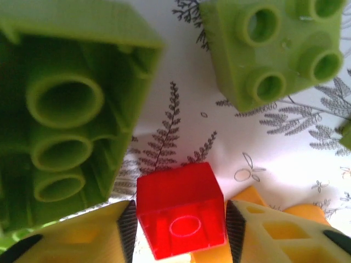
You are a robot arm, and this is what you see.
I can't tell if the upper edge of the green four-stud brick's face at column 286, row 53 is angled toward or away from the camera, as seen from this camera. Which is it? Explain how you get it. Normal (right, down, forward): (0.13, 0.48, -0.87)
Result: toward
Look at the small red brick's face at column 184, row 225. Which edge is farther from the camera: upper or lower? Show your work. Normal (right, down, forward): (0.12, 0.38, -0.92)
Result: lower
